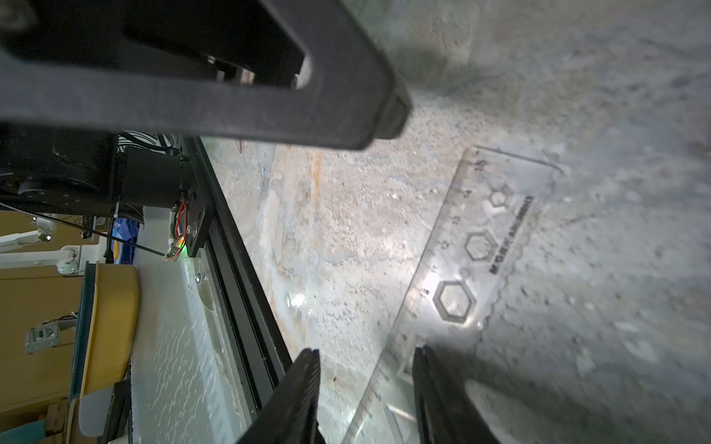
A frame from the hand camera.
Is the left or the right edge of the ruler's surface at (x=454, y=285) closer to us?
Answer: The right edge
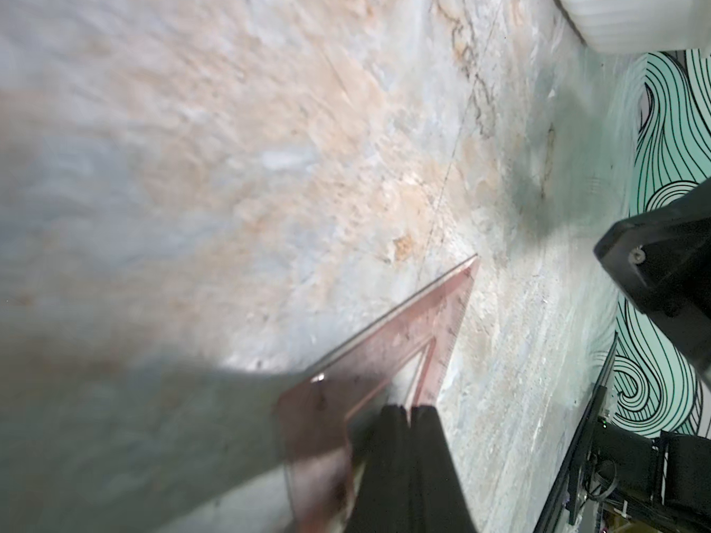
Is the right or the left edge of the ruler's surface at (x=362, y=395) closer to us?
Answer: The left edge
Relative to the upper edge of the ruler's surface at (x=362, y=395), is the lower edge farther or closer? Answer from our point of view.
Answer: Farther
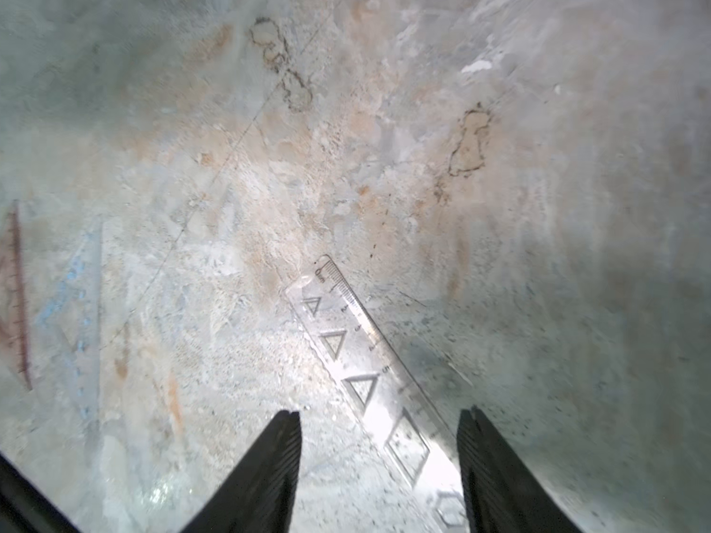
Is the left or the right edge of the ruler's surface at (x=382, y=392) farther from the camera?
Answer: The left edge
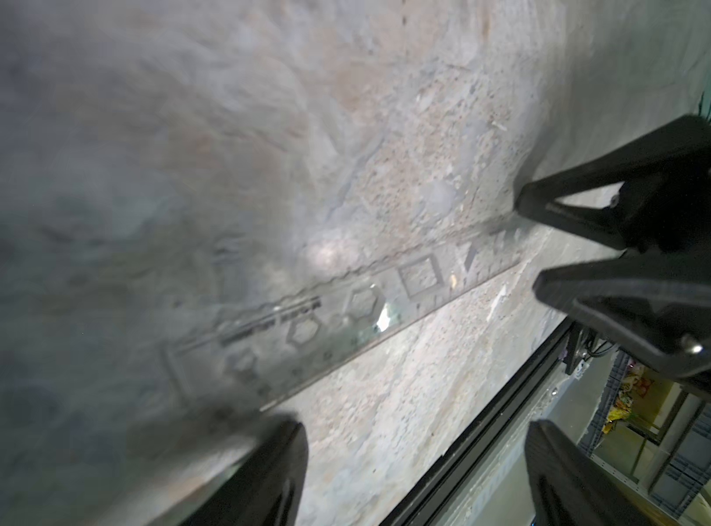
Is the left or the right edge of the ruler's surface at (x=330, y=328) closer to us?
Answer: The left edge
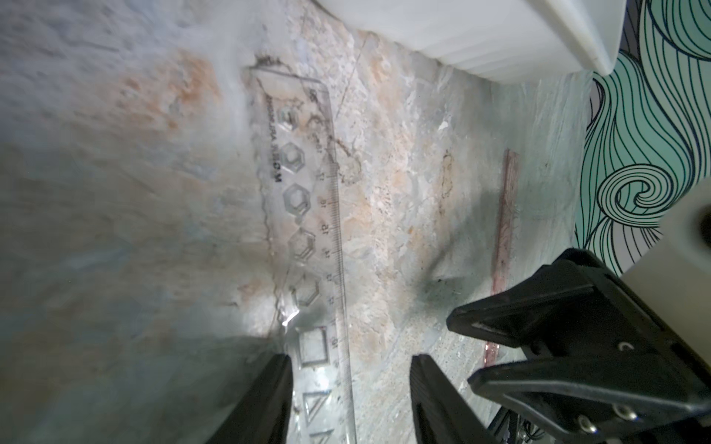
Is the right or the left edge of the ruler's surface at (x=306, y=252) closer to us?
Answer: The left edge
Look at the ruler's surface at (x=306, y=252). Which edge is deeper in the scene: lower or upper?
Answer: The lower edge
